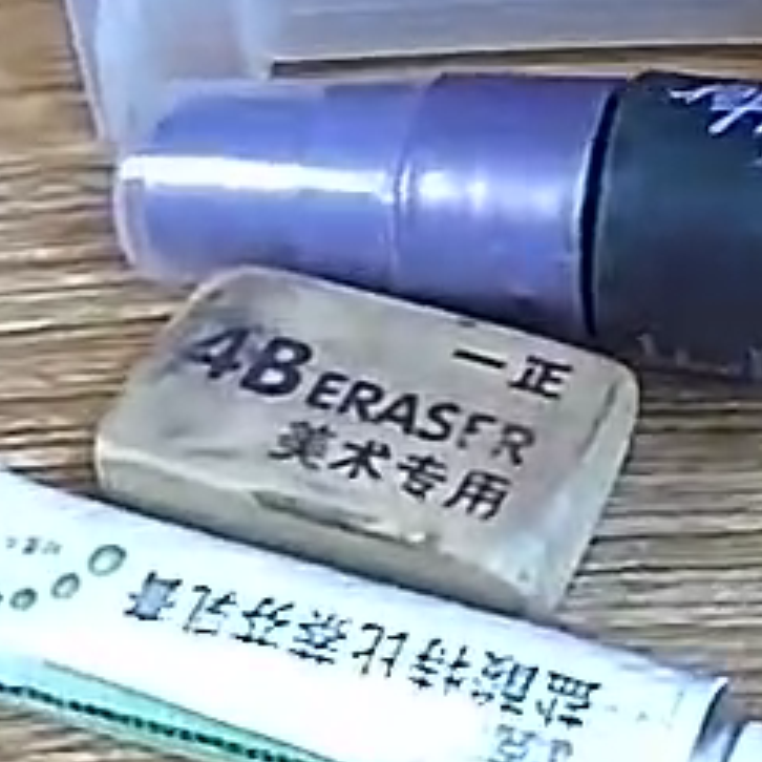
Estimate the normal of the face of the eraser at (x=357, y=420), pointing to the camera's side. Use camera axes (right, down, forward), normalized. (-0.09, -0.67, -0.74)
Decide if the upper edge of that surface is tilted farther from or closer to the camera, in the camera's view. Farther
